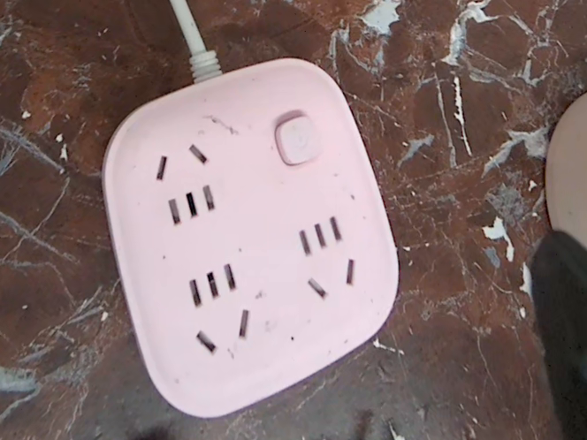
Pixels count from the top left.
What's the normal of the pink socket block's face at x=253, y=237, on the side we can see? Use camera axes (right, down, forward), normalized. (0.32, 0.08, -0.94)
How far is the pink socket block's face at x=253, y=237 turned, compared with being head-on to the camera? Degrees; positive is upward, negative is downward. -6
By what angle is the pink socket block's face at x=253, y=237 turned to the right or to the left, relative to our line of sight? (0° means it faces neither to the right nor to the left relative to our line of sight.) 15° right.
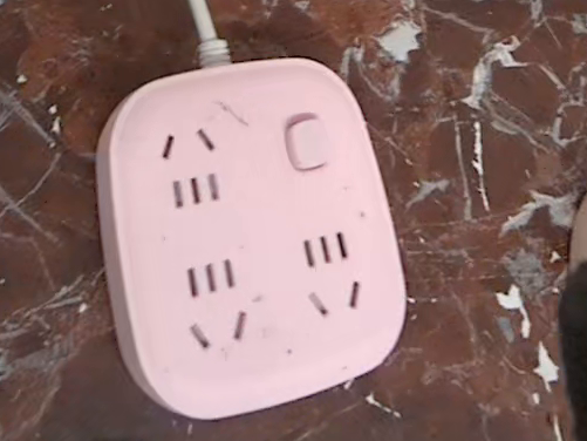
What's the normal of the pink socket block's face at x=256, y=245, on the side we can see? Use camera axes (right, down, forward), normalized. (0.41, -0.06, -0.91)
